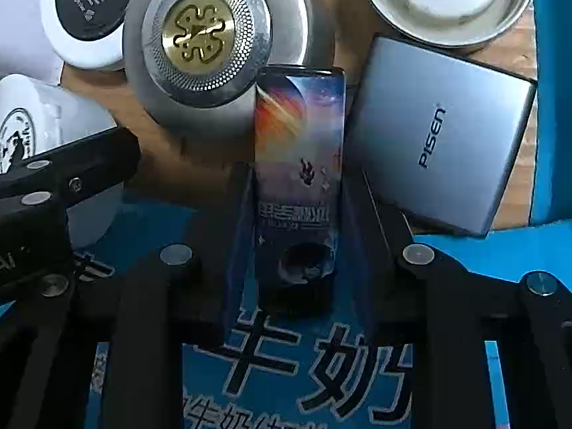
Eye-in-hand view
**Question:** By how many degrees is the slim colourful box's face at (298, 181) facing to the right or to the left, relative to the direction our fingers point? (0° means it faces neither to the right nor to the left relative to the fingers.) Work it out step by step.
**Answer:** Normal (right, down, forward): x=-0.11, y=0.41, z=-0.91
Fingers: x=0.02, y=-0.57, z=0.82
Result: left by 6°

